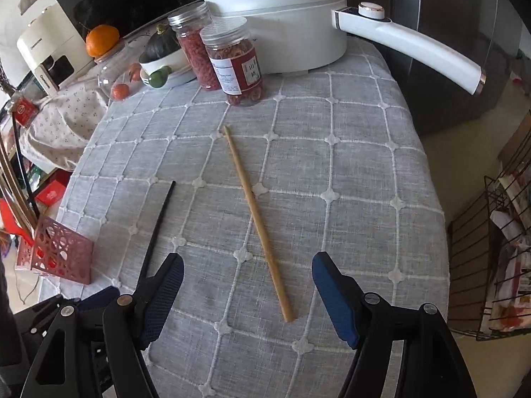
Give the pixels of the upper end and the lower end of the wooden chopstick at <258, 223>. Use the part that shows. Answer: <225, 125> and <291, 321>
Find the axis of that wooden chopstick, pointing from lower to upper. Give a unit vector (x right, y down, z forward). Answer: (-0.31, -0.83, 0.47)
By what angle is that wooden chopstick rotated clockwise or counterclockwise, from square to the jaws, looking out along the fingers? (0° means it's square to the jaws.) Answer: 22° counterclockwise
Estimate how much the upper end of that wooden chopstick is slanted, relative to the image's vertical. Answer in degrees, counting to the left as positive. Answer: 19
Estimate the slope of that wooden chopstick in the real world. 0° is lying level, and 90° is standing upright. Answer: 0°
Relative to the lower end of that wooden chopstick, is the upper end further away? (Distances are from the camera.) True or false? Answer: True
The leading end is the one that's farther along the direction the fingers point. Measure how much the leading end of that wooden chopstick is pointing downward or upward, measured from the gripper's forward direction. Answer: 45° upward
